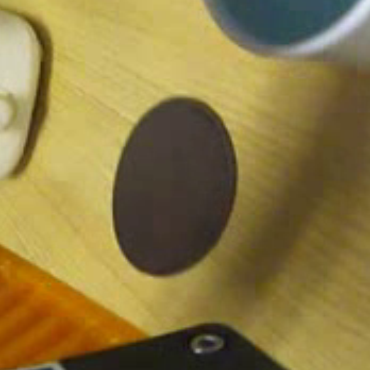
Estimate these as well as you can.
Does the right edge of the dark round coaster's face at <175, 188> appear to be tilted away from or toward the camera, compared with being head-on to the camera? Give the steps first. Normal (right, down, forward): x=-0.70, y=0.04, z=-0.71
Result: Toward the camera
